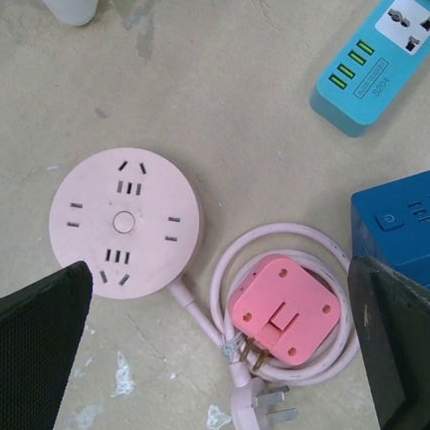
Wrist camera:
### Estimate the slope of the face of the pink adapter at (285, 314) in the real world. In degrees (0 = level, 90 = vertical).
16°.

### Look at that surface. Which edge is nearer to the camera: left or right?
The left edge.

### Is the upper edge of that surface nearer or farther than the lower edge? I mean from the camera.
Nearer.

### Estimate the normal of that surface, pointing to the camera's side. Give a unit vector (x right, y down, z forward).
[0.11, 0.12, -0.99]

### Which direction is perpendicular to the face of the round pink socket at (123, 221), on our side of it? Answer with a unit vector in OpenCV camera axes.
[-0.08, -0.07, -0.99]

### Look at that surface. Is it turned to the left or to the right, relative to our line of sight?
To the left.

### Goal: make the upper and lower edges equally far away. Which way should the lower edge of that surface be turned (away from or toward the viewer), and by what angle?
Turn it 4° away from the viewer.

